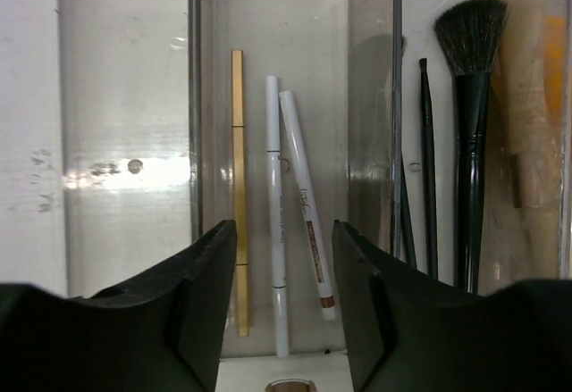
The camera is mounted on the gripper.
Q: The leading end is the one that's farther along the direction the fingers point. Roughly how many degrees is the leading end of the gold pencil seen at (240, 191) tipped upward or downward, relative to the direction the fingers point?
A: Upward by 44 degrees.
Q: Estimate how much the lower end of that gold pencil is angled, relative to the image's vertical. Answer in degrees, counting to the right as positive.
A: 2
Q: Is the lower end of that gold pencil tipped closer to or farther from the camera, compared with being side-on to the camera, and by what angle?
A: Farther from the camera by 5 degrees.
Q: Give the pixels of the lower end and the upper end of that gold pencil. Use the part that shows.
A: (245, 336) and (236, 49)
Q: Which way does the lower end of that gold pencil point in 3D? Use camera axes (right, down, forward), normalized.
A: (0.02, 0.99, 0.10)
